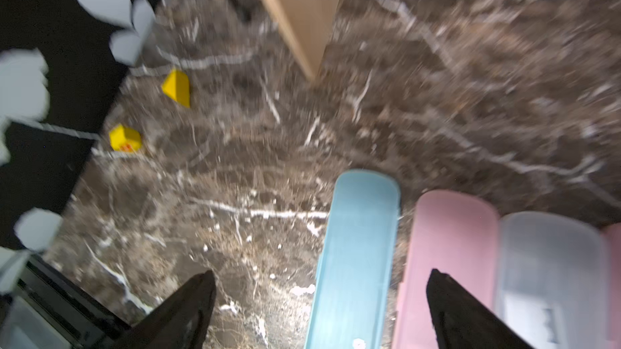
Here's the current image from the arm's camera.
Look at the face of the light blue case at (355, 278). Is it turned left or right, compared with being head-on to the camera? left
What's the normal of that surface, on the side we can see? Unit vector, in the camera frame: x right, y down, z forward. [-0.38, -0.16, -0.91]
